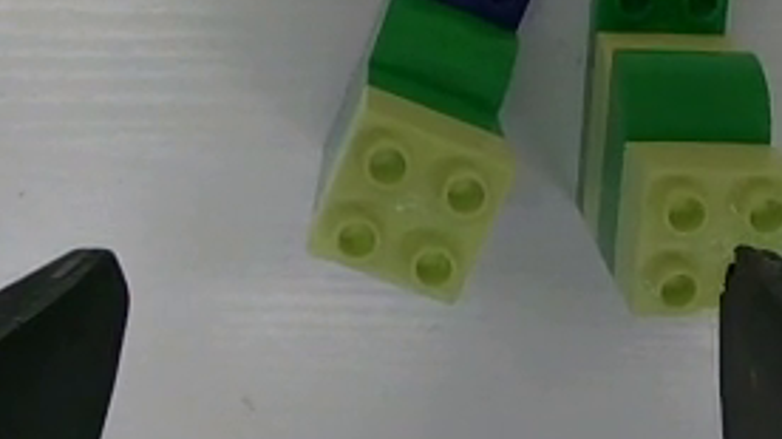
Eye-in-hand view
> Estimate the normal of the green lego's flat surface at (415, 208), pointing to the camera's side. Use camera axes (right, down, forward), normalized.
[0.00, 0.25, -0.97]
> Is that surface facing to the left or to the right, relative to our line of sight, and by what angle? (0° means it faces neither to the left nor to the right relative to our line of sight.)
2° to the right
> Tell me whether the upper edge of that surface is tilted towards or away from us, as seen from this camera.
towards us
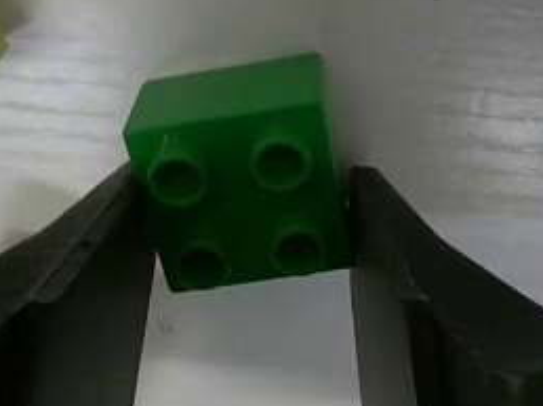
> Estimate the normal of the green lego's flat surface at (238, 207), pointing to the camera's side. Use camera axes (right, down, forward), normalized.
[-0.05, 0.54, -0.84]
